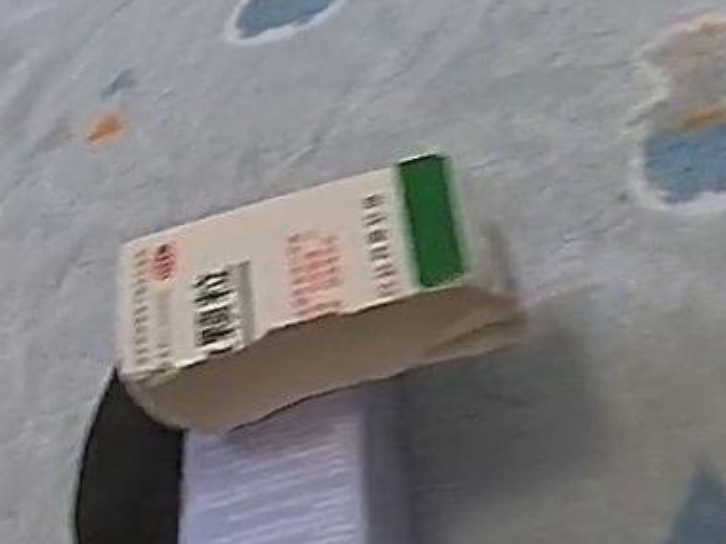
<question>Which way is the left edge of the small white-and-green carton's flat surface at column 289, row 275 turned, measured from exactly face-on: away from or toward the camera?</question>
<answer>away</answer>
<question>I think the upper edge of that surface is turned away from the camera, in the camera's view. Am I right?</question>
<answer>yes</answer>
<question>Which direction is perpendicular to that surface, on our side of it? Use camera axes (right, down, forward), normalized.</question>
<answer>[-0.25, -0.60, -0.76]</answer>
